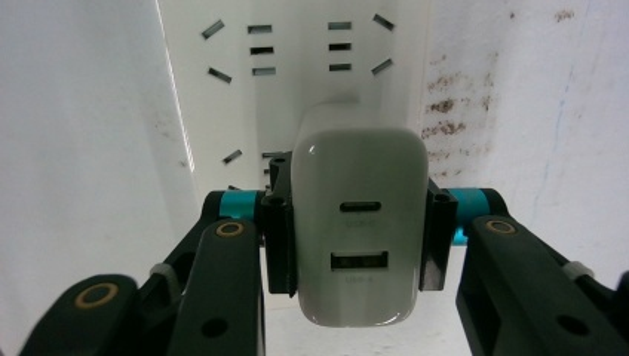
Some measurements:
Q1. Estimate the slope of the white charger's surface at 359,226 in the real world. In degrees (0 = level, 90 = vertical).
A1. 8°

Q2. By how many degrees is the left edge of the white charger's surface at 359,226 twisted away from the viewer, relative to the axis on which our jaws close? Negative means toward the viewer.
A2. -1

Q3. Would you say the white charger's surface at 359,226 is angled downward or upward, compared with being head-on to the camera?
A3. downward

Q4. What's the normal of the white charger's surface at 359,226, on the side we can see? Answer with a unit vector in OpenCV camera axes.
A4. [0.02, 0.30, -0.95]

